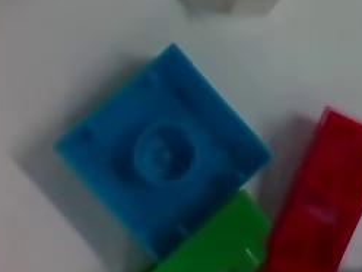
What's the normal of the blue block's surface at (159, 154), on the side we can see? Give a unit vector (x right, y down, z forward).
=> (0.06, -0.12, -0.99)
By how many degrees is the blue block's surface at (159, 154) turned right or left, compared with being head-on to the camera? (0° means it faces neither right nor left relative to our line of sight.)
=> right by 2 deg
